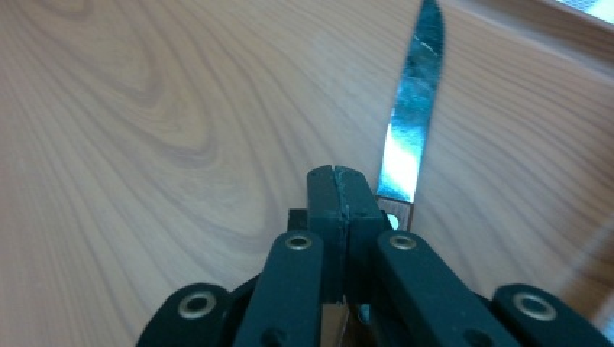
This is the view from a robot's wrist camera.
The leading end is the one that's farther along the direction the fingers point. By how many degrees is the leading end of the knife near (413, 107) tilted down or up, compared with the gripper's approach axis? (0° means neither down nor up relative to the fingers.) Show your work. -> Ends: upper (437, 0); lower (392, 199)
Axis, lower to upper (right, down, forward): x=0.31, y=-0.88, z=0.35
Fingers: x=-0.01, y=-0.31, z=0.95
Result: 50 degrees up.
